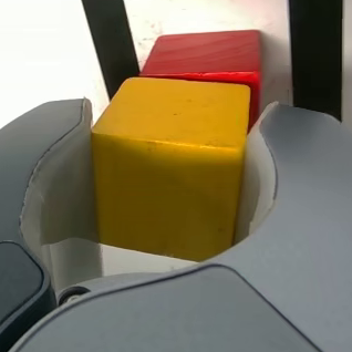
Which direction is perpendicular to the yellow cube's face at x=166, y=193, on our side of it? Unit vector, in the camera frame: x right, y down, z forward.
x=-0.16, y=0.52, z=-0.84
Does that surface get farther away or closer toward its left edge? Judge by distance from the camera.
Farther away.
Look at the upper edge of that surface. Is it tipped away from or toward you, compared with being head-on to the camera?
Toward me.
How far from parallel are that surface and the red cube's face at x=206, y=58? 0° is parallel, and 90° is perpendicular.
84 degrees.
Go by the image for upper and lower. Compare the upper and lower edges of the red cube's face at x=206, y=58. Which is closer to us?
The lower edge.
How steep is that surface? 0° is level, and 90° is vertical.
90 degrees.
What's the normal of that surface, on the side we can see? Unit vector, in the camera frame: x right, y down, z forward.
x=-0.05, y=-0.80, z=-0.60
